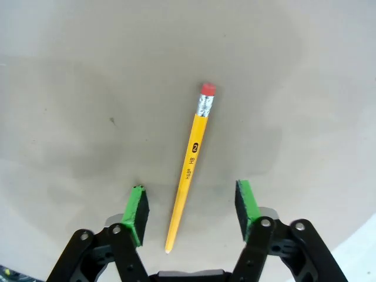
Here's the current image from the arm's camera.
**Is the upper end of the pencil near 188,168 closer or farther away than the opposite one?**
Closer.

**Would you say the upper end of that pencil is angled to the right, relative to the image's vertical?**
Yes.

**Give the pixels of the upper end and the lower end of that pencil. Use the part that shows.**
209,83 and 167,253

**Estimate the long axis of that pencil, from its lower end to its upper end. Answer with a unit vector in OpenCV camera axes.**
[0.18, -0.82, -0.55]

